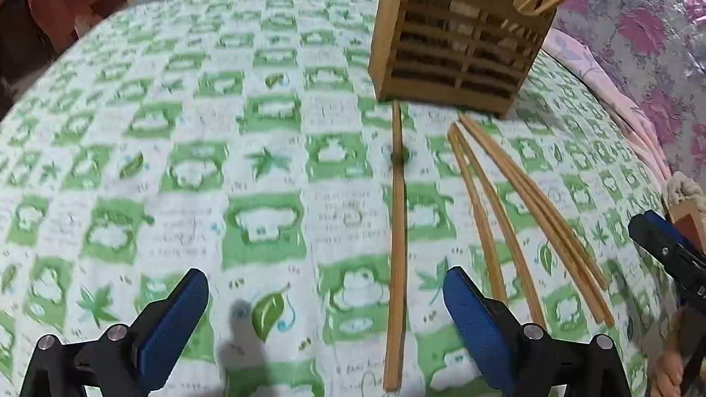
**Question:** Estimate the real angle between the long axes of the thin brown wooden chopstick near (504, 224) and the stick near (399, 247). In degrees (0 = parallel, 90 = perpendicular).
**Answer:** 15°.

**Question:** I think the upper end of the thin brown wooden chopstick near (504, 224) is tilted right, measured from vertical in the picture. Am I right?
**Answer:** Nope.

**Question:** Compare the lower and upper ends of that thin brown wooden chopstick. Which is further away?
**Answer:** The upper end.

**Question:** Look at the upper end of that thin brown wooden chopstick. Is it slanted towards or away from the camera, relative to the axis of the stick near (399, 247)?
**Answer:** Towards the camera.

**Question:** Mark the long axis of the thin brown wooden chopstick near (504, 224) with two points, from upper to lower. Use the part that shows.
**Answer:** (453, 124) and (541, 329)

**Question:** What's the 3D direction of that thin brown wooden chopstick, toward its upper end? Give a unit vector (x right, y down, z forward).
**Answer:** [-0.17, -0.81, 0.56]

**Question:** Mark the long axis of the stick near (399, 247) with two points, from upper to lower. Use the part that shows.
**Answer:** (395, 101) and (389, 391)

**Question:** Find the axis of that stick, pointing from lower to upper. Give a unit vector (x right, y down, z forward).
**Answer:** [0.09, -0.80, 0.59]

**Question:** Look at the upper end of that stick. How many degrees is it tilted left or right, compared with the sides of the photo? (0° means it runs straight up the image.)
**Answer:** Right by 1°.

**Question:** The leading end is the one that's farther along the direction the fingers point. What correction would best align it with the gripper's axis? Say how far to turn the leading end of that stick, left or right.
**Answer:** Turn it left by 10°.

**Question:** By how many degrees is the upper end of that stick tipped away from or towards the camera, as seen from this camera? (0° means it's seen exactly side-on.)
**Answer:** Away from the camera by 36°.

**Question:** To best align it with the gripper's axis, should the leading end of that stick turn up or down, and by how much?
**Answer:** Turn it down by 37°.

